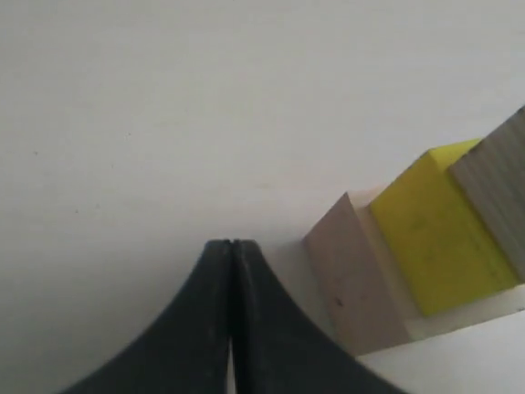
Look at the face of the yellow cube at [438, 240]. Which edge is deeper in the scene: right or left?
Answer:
The left edge
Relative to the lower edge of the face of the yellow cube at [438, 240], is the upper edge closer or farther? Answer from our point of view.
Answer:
Closer
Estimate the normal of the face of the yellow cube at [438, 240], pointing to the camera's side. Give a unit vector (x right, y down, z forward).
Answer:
x=-0.91, y=0.22, z=-0.35
